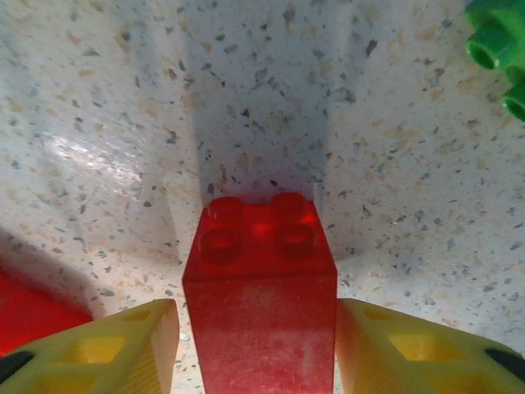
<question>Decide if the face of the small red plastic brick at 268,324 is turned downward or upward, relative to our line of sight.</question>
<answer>down</answer>
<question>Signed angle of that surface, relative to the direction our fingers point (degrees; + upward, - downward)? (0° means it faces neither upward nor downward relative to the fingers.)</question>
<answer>2</answer>
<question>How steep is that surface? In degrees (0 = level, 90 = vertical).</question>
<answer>1°</answer>
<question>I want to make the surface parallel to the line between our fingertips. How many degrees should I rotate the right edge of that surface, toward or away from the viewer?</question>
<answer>0°</answer>
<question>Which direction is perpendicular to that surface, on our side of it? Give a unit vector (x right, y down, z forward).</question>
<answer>[0.03, 0.42, -0.91]</answer>
